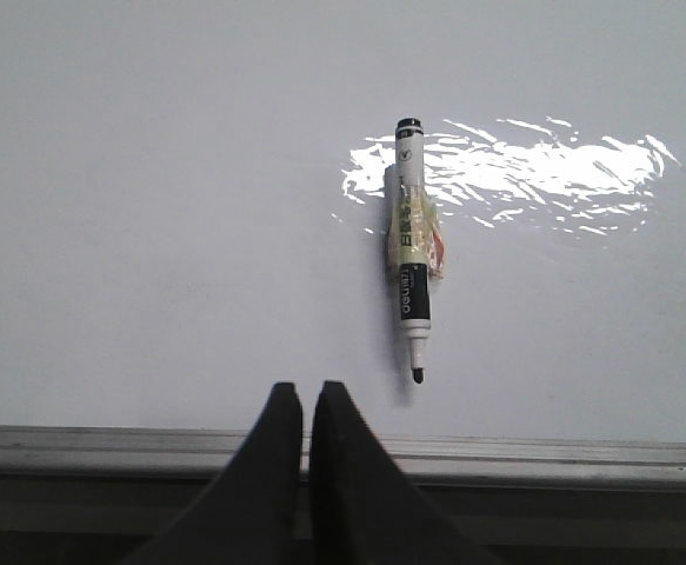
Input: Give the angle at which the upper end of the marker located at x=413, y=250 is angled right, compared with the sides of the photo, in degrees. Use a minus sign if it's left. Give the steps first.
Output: Ends: upper x=409, y=118; lower x=418, y=383
Result: -2
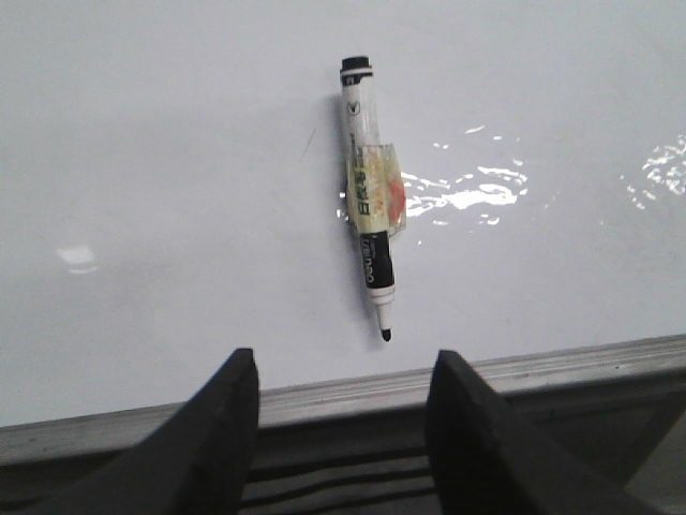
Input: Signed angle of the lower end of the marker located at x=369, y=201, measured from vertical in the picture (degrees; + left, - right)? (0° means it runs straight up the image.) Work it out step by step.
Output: Ends: lower x=387, y=340; upper x=350, y=57
Result: -7
